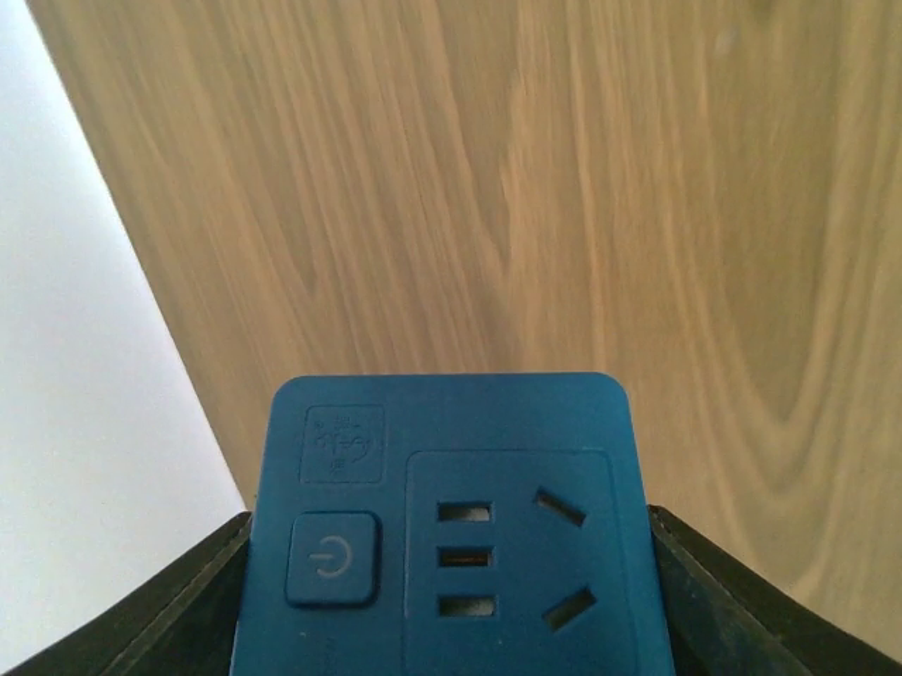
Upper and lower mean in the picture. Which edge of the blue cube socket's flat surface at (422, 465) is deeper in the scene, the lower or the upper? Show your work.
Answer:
Normal (right, down, forward): (0.00, -0.49, -0.87)
Result: Upper
